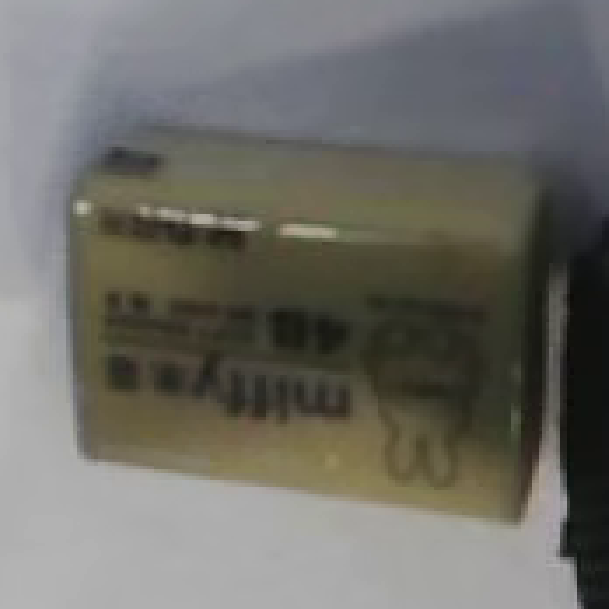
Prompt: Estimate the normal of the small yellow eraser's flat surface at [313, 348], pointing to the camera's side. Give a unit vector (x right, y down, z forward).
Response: (-0.26, 0.40, -0.88)

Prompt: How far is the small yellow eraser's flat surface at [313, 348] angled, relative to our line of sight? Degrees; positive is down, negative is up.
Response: 26

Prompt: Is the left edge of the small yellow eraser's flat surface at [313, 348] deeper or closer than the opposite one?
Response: deeper

